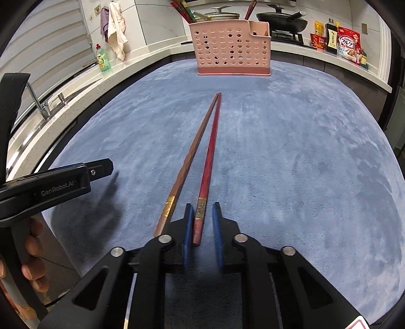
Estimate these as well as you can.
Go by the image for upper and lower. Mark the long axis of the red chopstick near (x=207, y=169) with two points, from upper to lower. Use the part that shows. (x=220, y=93) and (x=194, y=246)
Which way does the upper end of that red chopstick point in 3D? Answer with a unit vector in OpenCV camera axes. [0.15, -0.76, 0.63]
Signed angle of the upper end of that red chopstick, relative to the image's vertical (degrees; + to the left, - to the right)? -9
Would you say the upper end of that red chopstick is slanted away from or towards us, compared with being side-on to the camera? away
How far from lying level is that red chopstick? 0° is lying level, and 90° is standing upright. 0°
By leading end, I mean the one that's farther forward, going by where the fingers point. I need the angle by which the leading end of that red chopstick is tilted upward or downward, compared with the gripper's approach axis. 38° up
